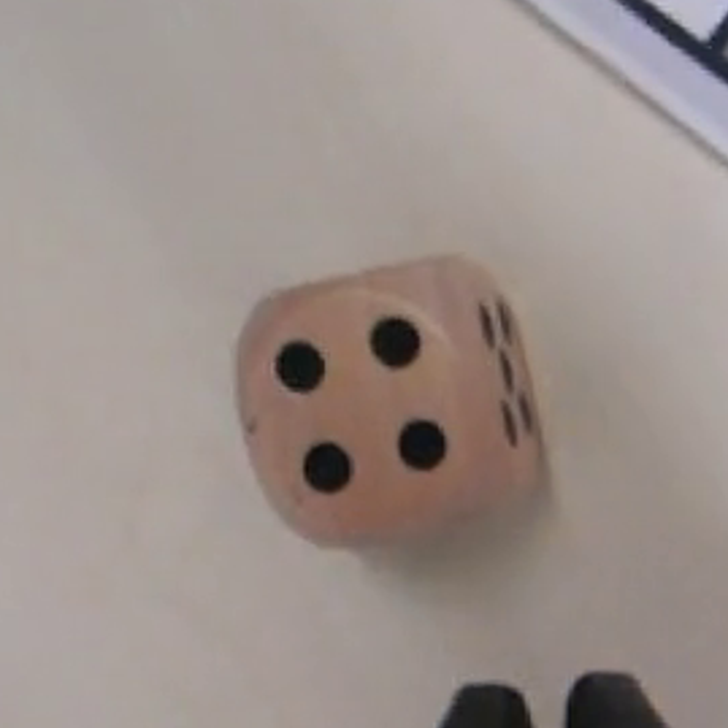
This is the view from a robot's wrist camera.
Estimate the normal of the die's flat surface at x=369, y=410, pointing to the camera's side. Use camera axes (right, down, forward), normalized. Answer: x=-0.28, y=0.06, z=-0.96
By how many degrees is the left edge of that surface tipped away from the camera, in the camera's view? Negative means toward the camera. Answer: 16
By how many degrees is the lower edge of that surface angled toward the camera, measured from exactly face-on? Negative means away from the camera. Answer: -6
